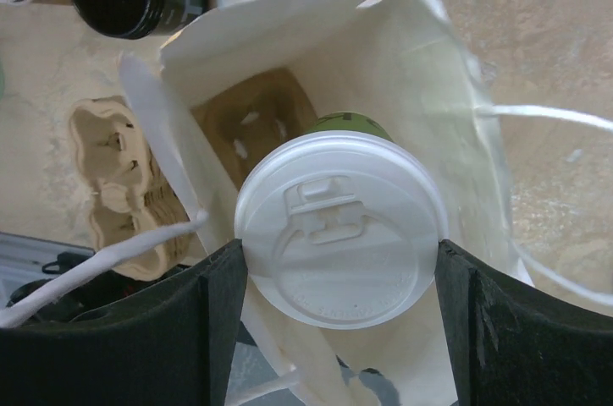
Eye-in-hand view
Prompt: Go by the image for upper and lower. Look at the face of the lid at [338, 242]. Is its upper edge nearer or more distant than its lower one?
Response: Nearer.

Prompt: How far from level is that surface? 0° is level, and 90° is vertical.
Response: 16°.

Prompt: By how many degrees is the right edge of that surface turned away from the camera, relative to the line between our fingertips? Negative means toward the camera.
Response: -1

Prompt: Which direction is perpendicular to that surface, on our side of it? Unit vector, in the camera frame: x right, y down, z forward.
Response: [-0.11, 0.45, -0.89]

